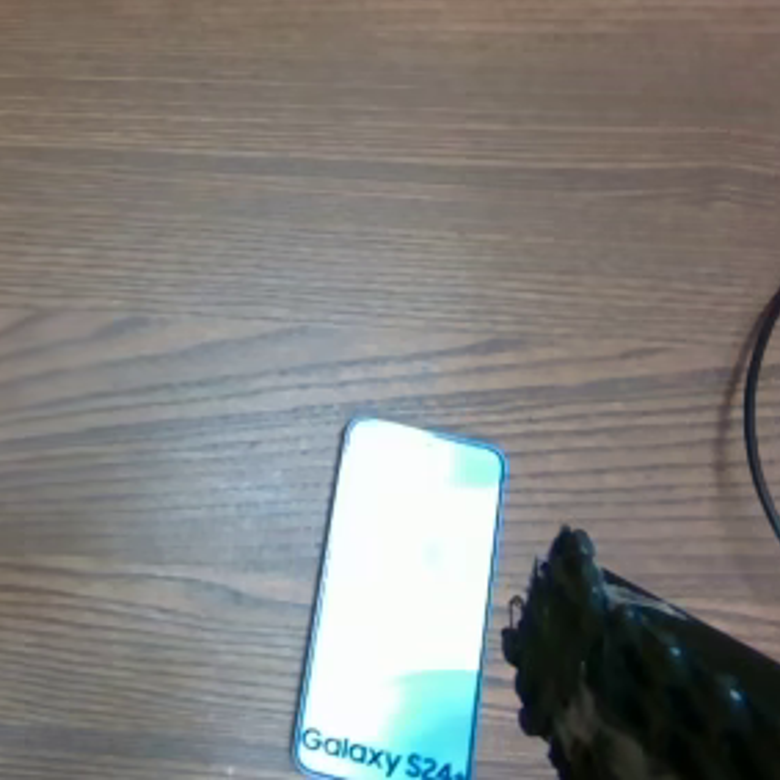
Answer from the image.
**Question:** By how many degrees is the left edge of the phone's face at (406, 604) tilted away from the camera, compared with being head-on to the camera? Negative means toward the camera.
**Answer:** -14

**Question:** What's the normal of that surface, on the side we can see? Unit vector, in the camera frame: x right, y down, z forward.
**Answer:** [0.23, -0.21, -0.95]

